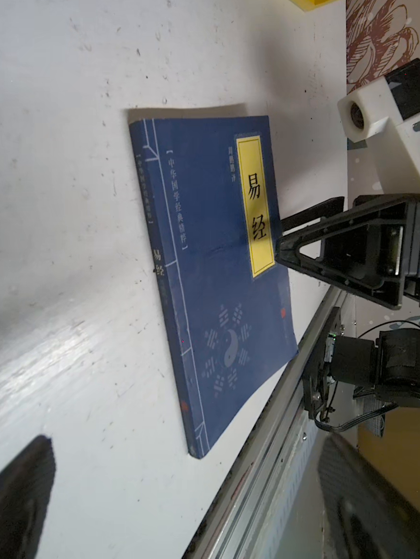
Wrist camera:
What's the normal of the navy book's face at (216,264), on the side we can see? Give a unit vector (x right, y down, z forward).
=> [0.80, 0.08, -0.59]
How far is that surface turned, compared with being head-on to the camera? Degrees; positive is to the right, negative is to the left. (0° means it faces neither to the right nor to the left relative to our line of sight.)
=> 55
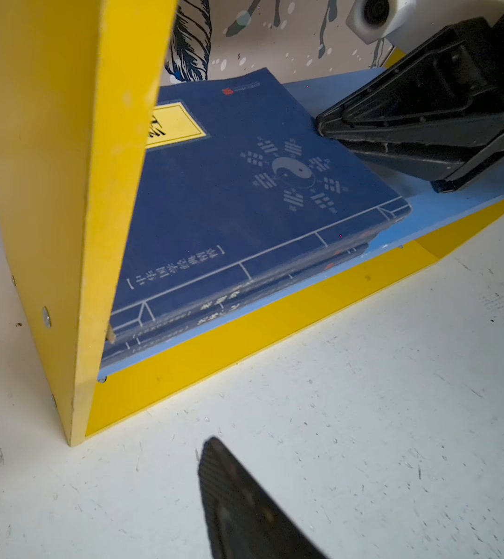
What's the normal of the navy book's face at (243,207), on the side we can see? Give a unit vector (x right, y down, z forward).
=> [0.47, -0.48, -0.74]
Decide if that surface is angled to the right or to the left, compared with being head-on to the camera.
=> right
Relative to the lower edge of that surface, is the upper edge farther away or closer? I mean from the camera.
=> farther away
